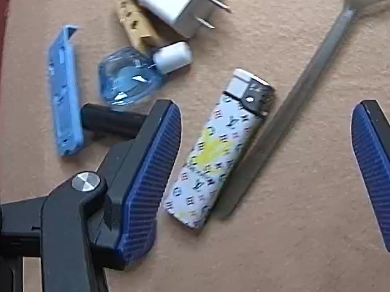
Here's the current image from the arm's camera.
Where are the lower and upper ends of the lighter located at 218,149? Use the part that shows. 178,221 and 257,76
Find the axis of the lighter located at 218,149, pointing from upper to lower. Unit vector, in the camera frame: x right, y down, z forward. (-0.47, 0.87, 0.15)
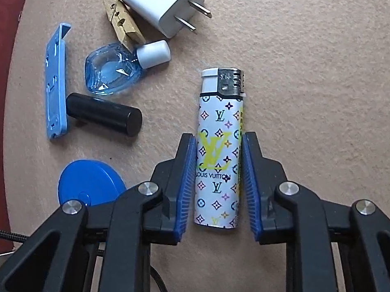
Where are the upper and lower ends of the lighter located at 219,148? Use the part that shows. 222,68 and 215,228
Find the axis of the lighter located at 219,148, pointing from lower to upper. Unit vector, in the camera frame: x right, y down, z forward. (0.05, -1.00, -0.01)
